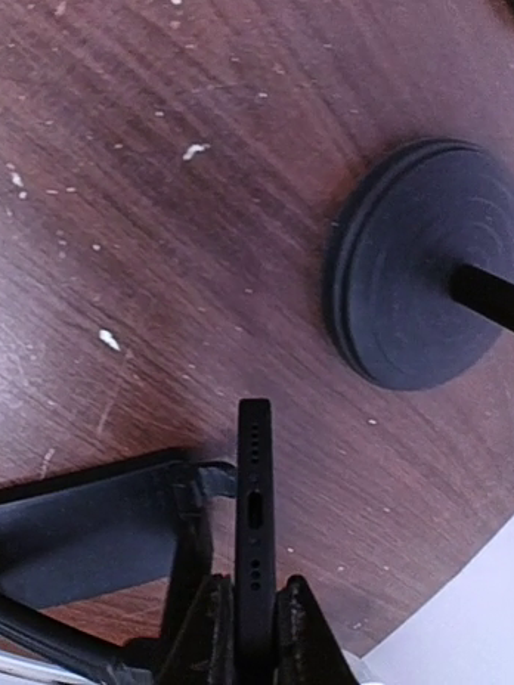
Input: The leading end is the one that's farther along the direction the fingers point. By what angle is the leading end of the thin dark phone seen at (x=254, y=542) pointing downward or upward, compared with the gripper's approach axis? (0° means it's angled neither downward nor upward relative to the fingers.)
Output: 17° upward
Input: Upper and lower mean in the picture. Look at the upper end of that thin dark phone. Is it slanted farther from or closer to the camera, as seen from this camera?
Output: Farther from the camera
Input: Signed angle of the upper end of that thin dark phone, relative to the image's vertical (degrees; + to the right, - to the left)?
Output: 0
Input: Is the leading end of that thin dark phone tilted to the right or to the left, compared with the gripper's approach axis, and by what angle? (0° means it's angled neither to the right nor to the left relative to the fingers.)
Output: 1° to the right
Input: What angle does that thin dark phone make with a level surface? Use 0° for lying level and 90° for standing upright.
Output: 62°
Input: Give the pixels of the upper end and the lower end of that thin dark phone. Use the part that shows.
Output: (x=255, y=400) and (x=253, y=684)
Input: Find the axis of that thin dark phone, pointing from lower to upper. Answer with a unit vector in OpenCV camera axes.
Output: x=0.00, y=-0.68, z=0.74
